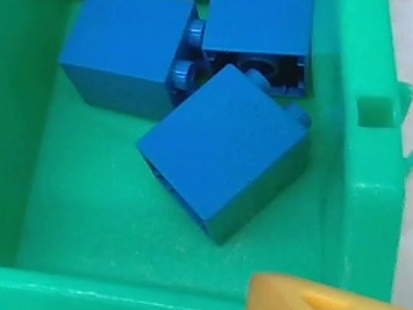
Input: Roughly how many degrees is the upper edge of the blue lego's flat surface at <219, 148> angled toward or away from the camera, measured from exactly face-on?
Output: 19 deg away.
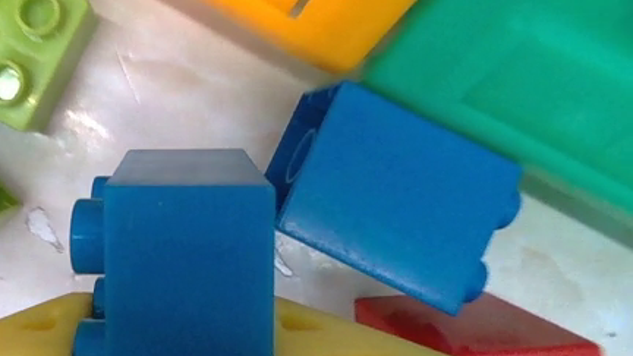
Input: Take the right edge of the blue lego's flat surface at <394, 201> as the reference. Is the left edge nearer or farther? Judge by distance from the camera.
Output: Nearer.
